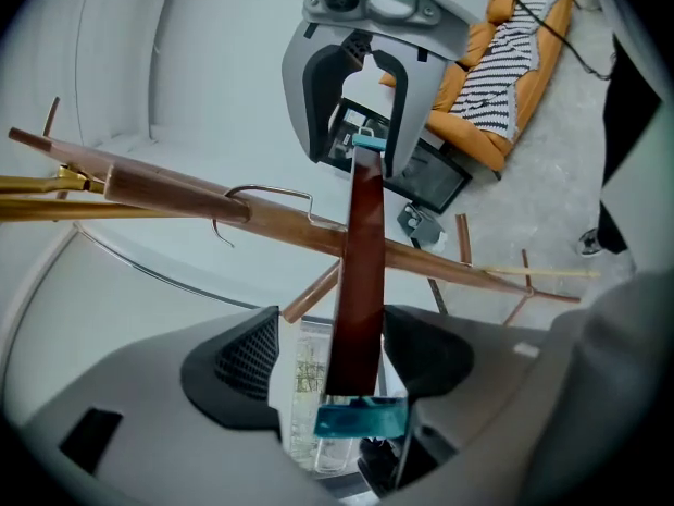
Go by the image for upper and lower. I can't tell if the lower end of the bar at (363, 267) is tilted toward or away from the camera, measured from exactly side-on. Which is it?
toward
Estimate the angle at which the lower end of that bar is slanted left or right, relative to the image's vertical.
left by 4°
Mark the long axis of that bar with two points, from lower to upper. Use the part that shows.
(347, 398) and (367, 147)
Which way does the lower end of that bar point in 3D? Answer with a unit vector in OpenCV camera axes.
[-0.14, 0.90, -0.41]
